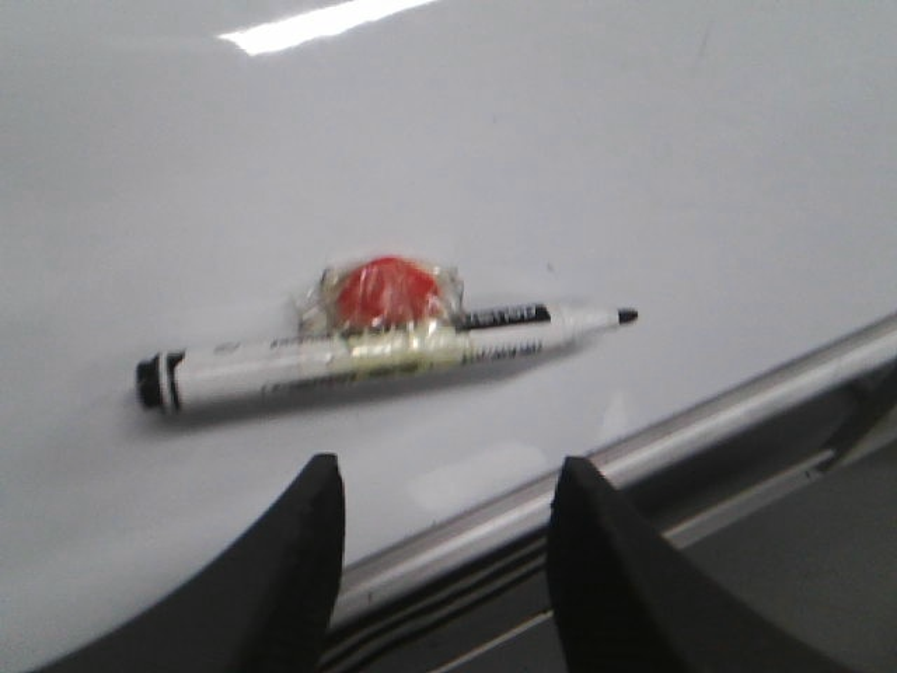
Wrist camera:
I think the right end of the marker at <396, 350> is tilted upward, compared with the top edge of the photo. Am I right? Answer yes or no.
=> yes
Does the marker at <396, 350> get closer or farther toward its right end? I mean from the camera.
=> farther
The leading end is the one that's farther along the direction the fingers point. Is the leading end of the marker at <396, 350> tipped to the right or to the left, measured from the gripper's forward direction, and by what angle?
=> 74 deg to the right
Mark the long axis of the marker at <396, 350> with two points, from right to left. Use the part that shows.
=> <637, 314> and <137, 390>
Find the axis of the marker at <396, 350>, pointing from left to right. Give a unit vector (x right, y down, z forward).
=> (0.96, -0.14, 0.24)
